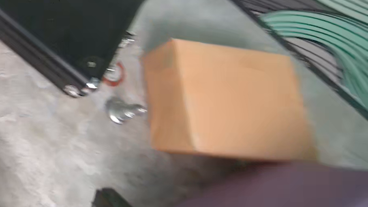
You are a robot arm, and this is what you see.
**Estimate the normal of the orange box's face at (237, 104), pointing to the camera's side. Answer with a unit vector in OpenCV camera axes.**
[0.68, -0.19, -0.71]

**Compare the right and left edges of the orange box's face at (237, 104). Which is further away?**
Right.

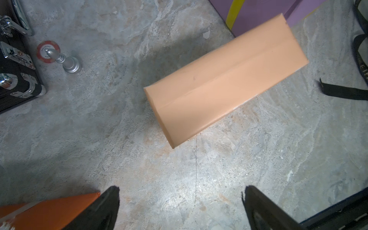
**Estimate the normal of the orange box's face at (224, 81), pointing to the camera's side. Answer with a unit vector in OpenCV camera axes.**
[0.08, -0.09, -0.99]

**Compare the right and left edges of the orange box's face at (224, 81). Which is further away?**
Right.

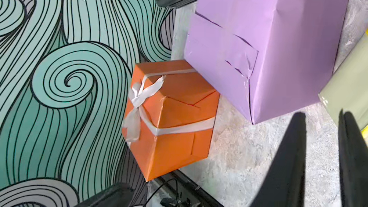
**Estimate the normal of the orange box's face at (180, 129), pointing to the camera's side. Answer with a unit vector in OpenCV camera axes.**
[0.33, 0.35, -0.88]

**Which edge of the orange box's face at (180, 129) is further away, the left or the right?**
Right.

